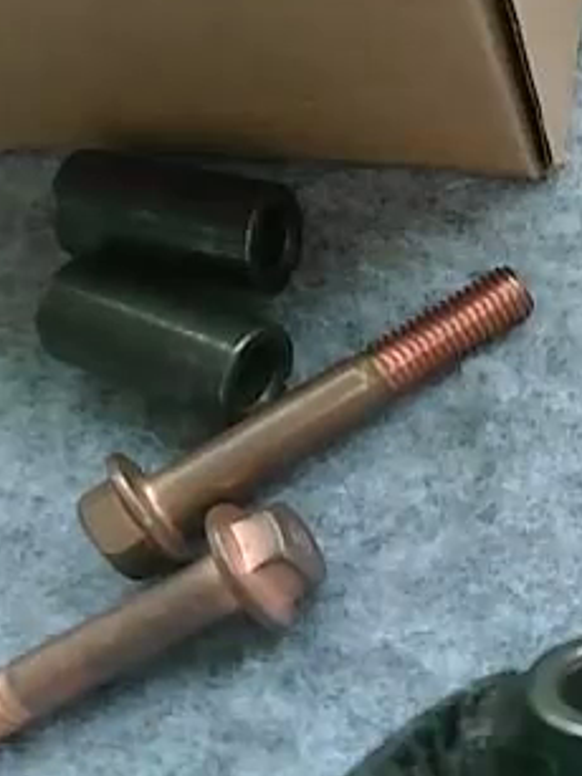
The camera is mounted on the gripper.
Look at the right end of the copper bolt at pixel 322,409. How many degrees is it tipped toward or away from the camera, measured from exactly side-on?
1° away
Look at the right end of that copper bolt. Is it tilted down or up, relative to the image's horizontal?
Up
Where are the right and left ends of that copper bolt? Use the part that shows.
526,288 and 96,544
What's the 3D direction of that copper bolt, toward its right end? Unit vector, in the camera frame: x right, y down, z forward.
x=0.84, y=-0.53, z=0.00
